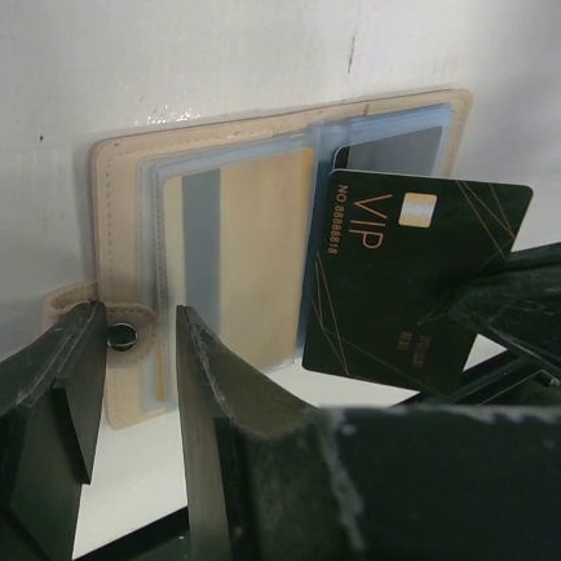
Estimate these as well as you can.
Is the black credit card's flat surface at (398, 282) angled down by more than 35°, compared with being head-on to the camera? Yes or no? No
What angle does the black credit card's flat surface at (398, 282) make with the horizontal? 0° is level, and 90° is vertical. 55°
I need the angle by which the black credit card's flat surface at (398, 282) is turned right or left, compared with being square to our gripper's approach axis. 28° left
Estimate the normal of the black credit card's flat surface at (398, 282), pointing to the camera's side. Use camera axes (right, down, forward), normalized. (-0.24, 0.42, -0.87)
